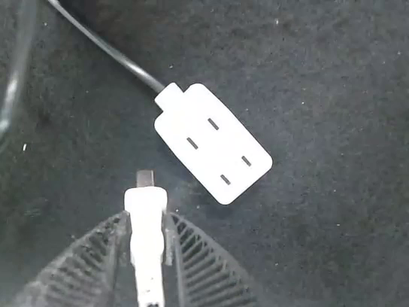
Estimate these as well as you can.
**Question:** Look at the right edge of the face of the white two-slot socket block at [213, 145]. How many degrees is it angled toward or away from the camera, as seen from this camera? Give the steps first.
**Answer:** Normal (right, down, forward): x=0.07, y=0.05, z=-1.00
Result: Away by 6°.

